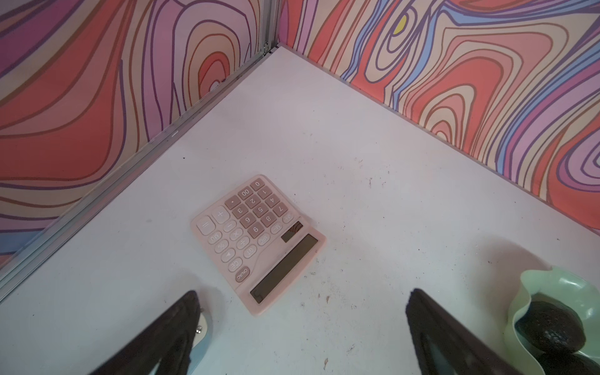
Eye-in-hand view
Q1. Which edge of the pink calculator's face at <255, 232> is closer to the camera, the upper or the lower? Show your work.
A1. Normal (right, down, forward): x=0.13, y=-0.54, z=-0.83
Result: Lower

